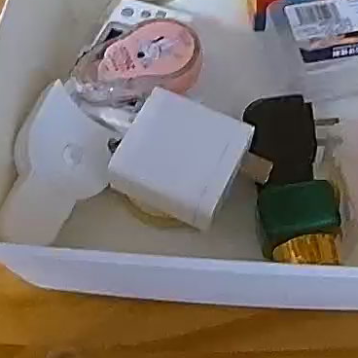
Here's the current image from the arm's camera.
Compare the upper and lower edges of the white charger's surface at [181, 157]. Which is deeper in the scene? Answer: Upper
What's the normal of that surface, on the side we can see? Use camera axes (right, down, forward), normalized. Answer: (-0.05, -0.38, -0.92)
